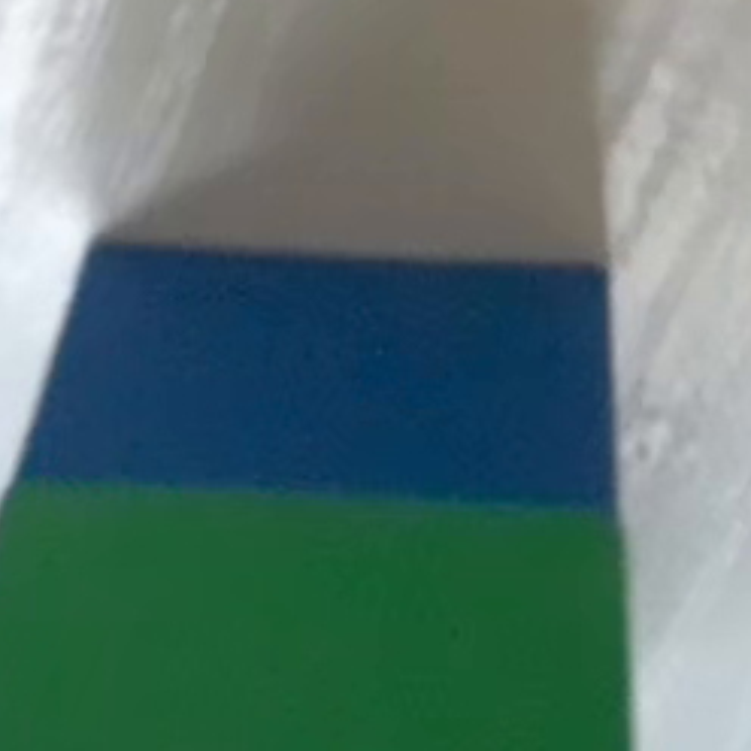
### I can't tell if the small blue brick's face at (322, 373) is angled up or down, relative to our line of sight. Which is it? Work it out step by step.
Normal (right, down, forward): x=0.04, y=-0.81, z=-0.58
Result: up

